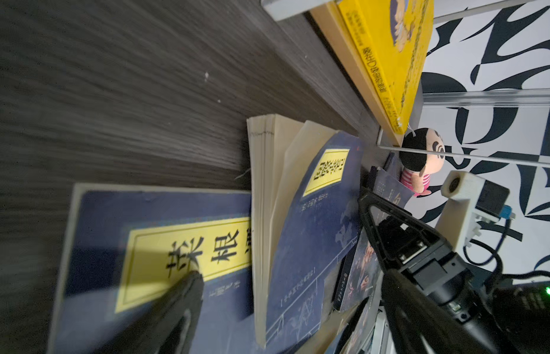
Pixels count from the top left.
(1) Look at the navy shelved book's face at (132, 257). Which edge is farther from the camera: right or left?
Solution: right
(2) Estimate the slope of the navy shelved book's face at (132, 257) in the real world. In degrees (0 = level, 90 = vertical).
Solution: 3 degrees
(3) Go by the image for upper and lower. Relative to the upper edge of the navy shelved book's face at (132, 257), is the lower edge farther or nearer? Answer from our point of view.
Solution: farther
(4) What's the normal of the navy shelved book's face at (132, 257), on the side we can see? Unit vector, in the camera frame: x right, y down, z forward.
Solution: (0.69, 0.24, -0.69)
